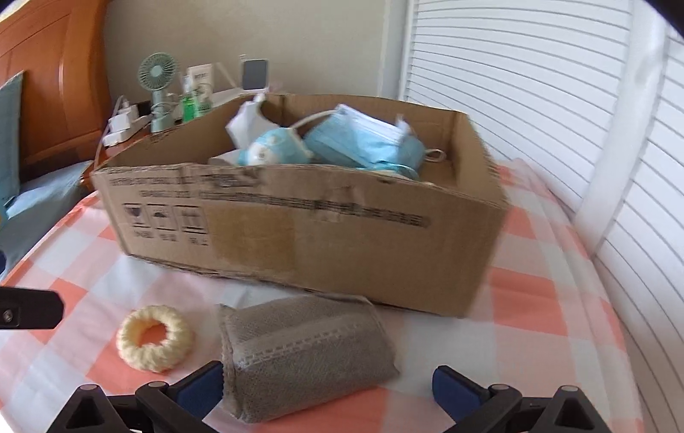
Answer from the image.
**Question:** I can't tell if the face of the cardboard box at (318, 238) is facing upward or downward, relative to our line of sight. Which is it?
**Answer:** downward

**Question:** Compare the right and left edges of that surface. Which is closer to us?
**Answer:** the right edge

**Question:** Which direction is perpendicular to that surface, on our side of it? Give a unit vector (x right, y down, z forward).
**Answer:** x=-0.23, y=0.50, z=-0.83

